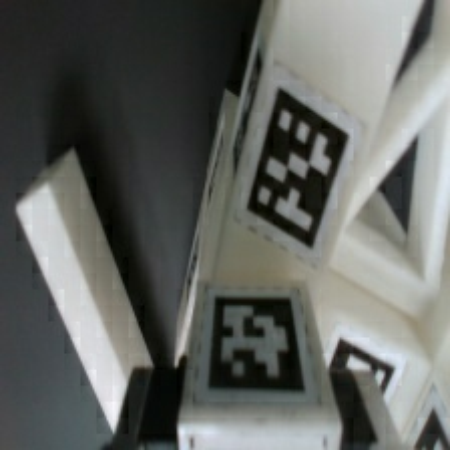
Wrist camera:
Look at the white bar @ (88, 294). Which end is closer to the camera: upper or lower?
The upper end
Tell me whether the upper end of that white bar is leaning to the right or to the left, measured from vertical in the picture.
To the left
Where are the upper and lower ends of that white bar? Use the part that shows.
(42, 174) and (132, 406)
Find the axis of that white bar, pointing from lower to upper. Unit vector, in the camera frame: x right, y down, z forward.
x=-0.37, y=-0.83, z=-0.41
